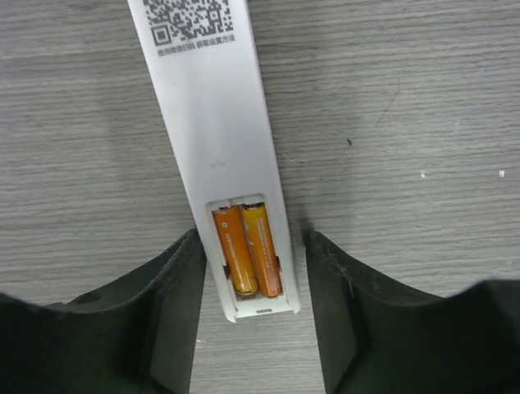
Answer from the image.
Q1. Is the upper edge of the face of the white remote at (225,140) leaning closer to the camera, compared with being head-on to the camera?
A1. yes

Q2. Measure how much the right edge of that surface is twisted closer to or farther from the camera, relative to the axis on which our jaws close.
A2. 0°

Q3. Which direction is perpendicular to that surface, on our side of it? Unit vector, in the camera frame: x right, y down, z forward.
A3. x=0.01, y=0.40, z=-0.92

